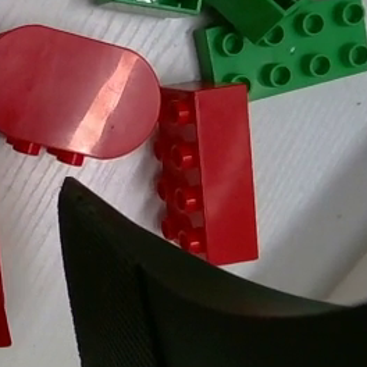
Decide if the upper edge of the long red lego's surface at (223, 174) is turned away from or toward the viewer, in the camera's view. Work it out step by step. Normal (right, down, forward): (0.42, 0.21, -0.89)
Result: Toward the viewer
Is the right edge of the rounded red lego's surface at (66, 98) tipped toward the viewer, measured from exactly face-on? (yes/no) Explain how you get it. Normal (right, down, forward): (0.42, 0.21, -0.88)
Result: No
